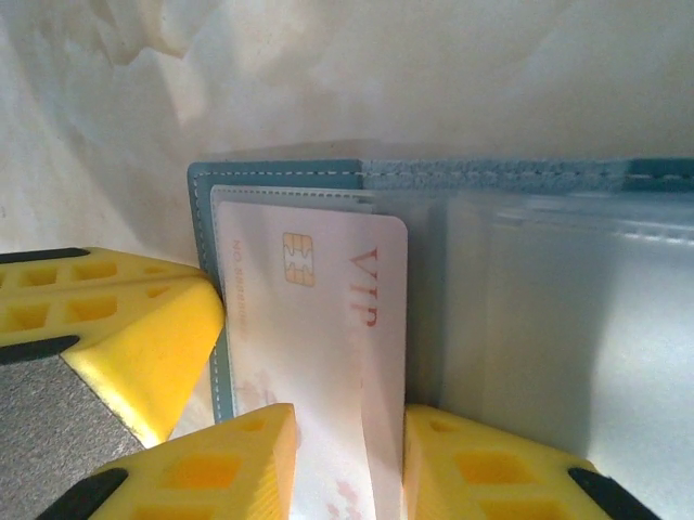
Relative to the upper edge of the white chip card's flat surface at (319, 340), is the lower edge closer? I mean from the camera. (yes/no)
no
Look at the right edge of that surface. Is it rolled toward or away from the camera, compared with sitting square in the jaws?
toward
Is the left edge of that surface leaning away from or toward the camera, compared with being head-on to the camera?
away
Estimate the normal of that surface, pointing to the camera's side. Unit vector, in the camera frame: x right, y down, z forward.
(-0.60, 0.22, -0.77)
